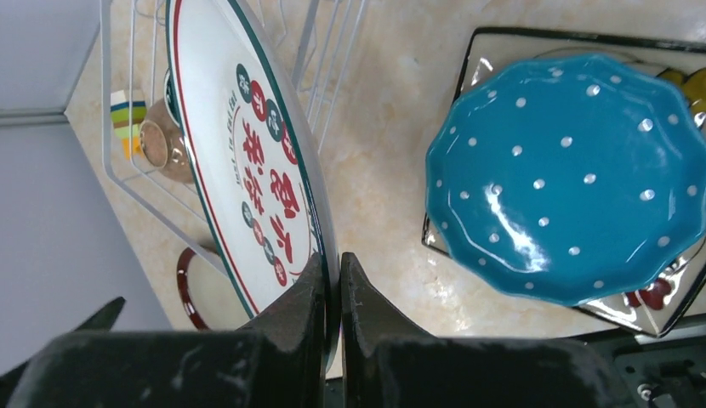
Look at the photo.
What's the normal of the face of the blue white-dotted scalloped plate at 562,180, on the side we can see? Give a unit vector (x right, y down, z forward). [-0.49, 0.24, -0.84]
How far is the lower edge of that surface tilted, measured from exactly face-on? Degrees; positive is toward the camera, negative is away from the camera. -11
